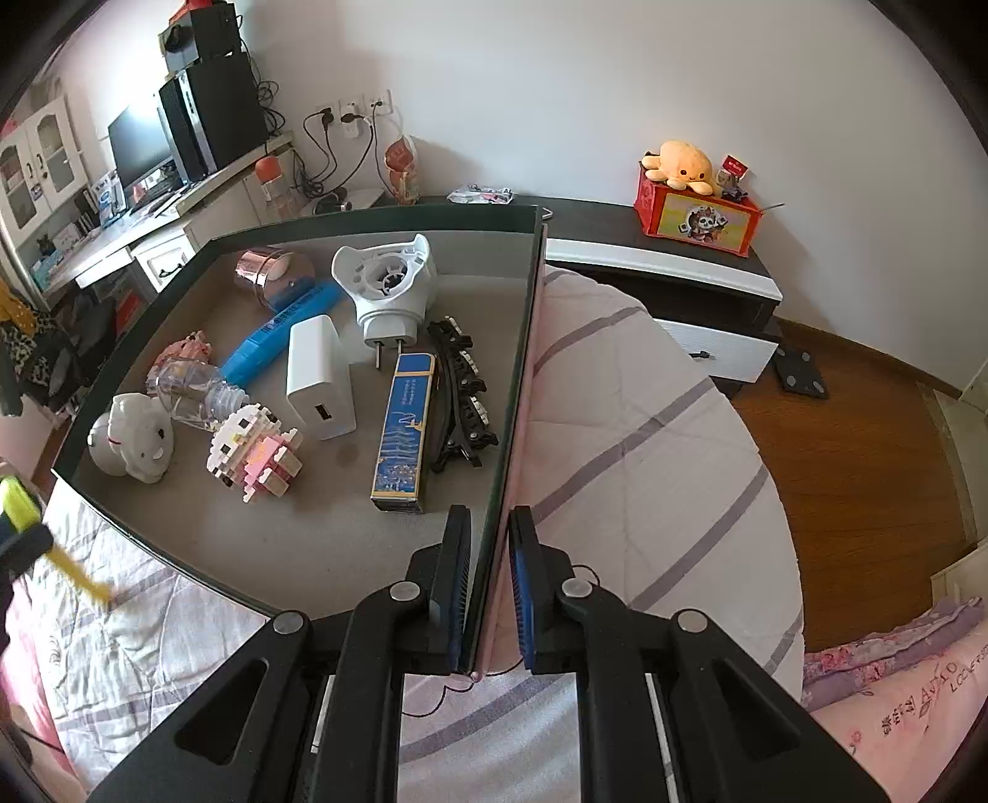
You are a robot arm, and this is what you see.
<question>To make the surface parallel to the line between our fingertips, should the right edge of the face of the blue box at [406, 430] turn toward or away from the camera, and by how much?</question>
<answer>Turn it 3 degrees away from the camera</answer>
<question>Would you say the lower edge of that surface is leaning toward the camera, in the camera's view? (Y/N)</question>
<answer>Y</answer>
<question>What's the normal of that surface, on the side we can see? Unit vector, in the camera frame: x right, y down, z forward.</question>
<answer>x=-0.02, y=-0.58, z=-0.81</answer>
